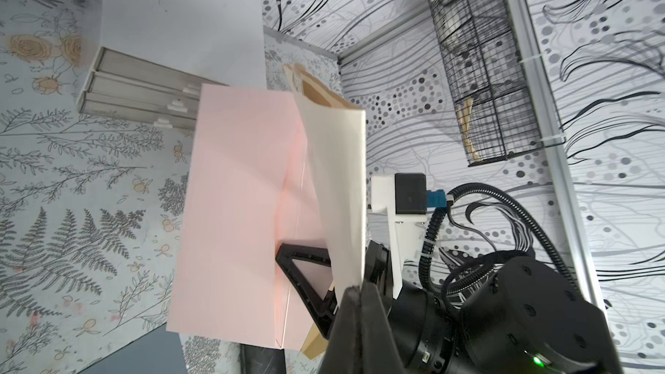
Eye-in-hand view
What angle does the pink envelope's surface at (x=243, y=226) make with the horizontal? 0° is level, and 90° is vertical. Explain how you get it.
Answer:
Normal (right, down, forward): (-0.12, 0.05, -0.99)
Up: (0.74, -0.13, -0.66)
Result: 56 degrees
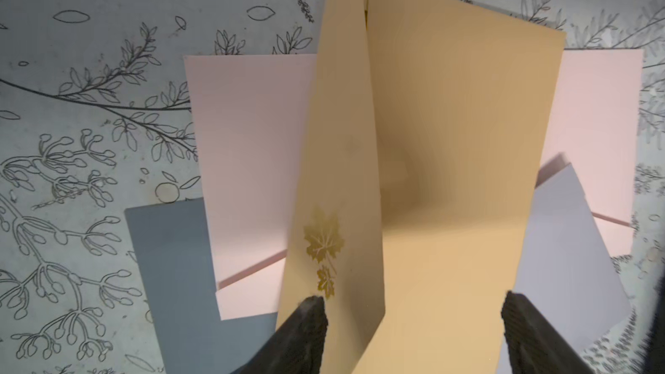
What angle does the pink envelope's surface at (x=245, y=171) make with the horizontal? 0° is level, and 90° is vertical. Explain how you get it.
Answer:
Normal (right, down, forward): (-0.06, 0.26, -0.96)
Up: (-0.08, 0.29, -0.95)
Result: 2 degrees
